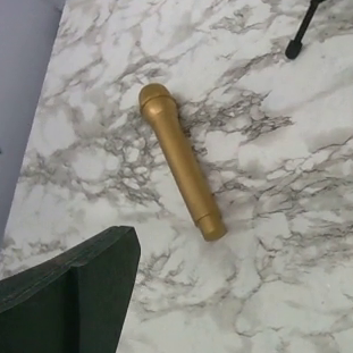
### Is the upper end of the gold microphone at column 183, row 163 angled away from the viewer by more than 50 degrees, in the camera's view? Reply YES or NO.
NO

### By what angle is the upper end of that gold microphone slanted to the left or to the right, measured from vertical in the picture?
24 degrees left

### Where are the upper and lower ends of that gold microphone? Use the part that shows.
column 148, row 85 and column 217, row 238

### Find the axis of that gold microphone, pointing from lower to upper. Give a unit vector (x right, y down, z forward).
[-0.33, -0.77, 0.54]

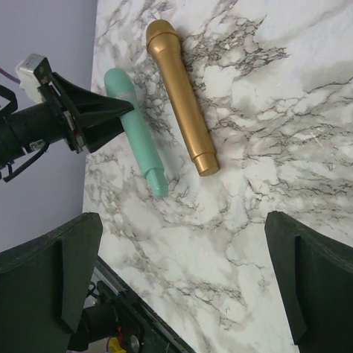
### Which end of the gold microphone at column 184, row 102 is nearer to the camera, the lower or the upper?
lower

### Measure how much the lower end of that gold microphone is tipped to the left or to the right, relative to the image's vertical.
20 degrees right

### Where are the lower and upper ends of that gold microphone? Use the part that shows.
column 210, row 174 and column 154, row 20

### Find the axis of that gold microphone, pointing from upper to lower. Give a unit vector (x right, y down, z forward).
[0.29, 0.90, -0.31]

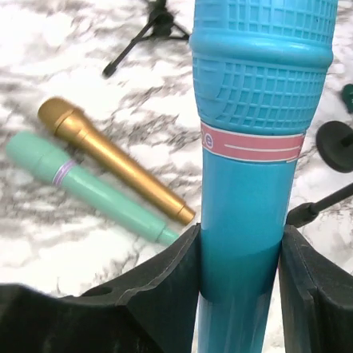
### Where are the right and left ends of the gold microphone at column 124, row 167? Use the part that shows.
column 191, row 221 and column 44, row 103

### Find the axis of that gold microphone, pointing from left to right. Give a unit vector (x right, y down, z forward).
[0.76, 0.65, -0.03]

